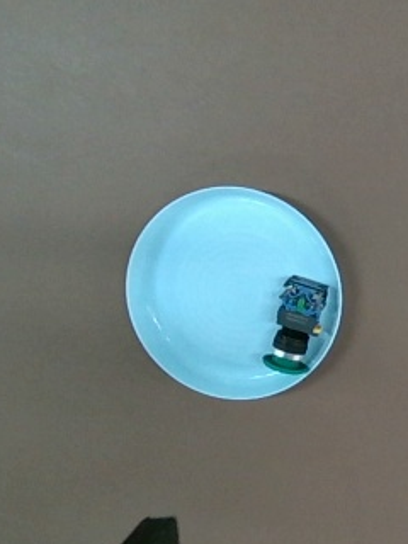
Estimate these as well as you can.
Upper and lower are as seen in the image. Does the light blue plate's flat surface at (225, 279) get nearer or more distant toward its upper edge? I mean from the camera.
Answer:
Nearer
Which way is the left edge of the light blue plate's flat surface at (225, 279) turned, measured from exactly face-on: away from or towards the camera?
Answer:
Away
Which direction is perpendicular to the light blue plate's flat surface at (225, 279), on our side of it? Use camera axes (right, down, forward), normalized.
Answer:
[-0.33, 0.17, -0.93]
